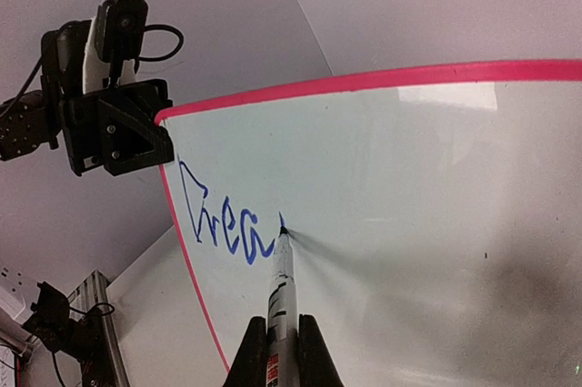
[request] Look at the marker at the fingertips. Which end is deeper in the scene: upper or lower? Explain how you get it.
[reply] Ends: upper (282, 226); lower (281, 386)
Axis, lower to upper (right, down, forward): [-0.02, -0.37, 0.93]
Result: the upper end
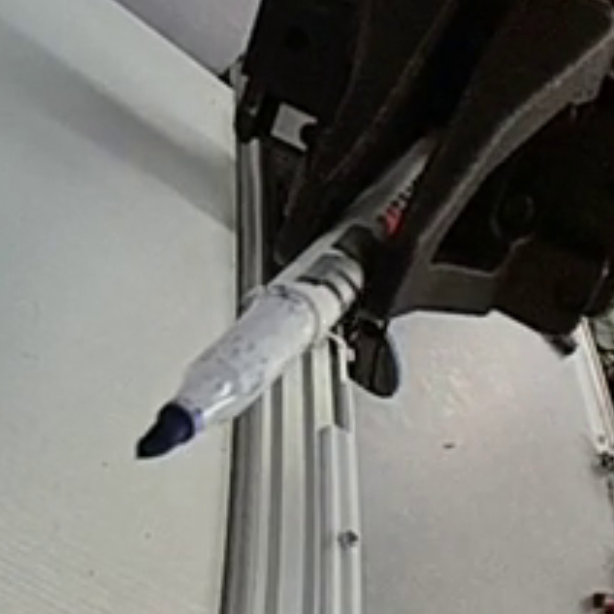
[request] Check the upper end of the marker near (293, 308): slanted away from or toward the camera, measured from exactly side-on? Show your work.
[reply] Ends: upper (429, 143); lower (146, 463)
Axis, lower to upper (right, down, forward): [0.40, -0.46, 0.79]
Result: away from the camera
